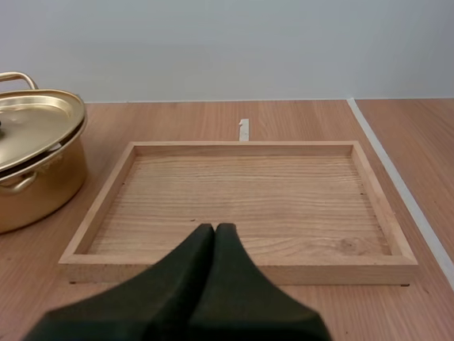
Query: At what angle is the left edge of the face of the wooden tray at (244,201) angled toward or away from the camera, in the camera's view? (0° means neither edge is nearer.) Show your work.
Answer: Normal (right, down, forward): (-0.06, -0.77, -0.63)
Result: away by 2 degrees
